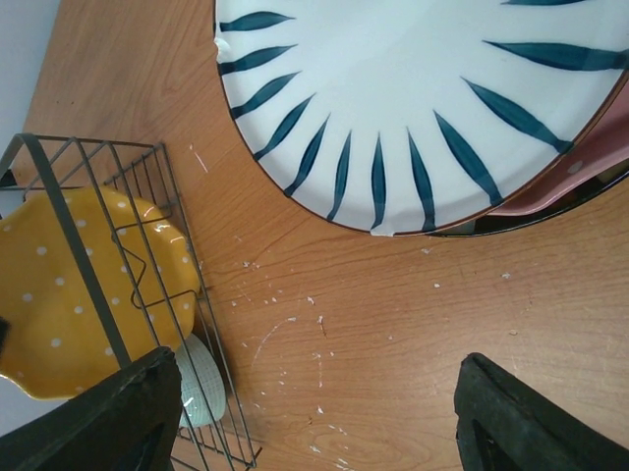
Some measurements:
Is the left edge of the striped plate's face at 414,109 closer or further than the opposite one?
Further.
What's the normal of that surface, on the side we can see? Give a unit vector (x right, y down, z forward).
(-0.60, 0.24, -0.76)
